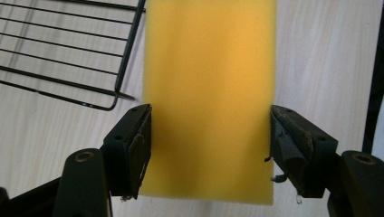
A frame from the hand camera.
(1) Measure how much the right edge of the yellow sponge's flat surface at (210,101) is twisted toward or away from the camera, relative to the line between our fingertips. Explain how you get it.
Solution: Normal (right, down, forward): x=-0.07, y=-0.06, z=-1.00
Line between the fingertips: x=1.00, y=0.00, z=0.00
Result: toward by 4 degrees
